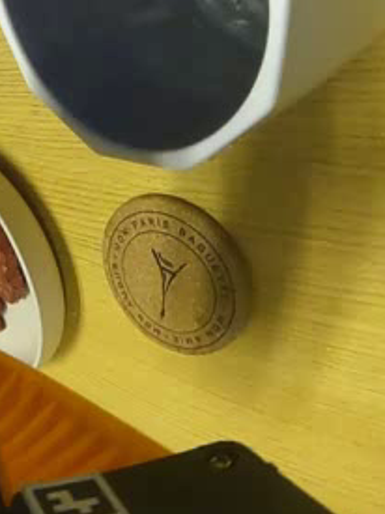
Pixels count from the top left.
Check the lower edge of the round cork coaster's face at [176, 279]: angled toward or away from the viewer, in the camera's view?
away
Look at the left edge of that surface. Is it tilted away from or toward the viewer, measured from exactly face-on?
away
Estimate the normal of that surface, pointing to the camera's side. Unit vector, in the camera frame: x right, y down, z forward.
x=-0.65, y=0.38, z=-0.66
